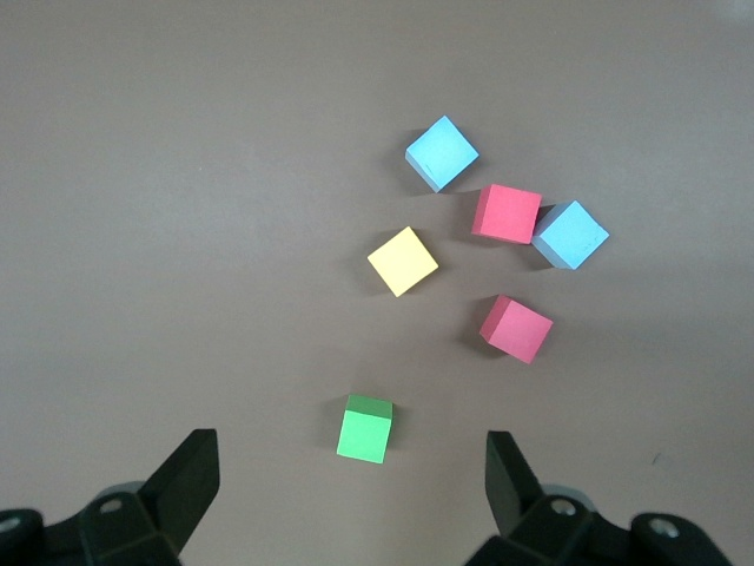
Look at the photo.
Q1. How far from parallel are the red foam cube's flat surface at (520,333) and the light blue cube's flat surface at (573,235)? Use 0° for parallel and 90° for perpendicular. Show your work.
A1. Normal (right, down, forward): [-0.03, 0.09, -1.00]
Other normal: [-0.02, 0.11, -0.99]
Result: 1 degree.

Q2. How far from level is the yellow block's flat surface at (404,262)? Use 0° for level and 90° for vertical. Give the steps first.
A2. Normal (right, down, forward): [0.01, 0.09, -1.00]
Up: [-0.02, 0.10, -0.99]
Result: 2 degrees.

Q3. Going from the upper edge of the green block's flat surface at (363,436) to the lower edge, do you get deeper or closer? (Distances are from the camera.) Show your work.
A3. Normal (right, down, forward): [-0.03, 0.10, -0.99]
Result: Deeper.

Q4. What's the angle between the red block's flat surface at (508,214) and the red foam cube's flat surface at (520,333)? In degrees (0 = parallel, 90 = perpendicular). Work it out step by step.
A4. Normal (right, down, forward): [-0.02, 0.11, -0.99]
Other normal: [-0.03, 0.09, -1.00]
Result: 1 degree.

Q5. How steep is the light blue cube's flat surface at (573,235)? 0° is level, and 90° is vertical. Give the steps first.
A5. Normal (right, down, forward): [-0.02, 0.11, -0.99]
Up: [-0.02, 0.10, -0.99]
Result: 0 degrees.

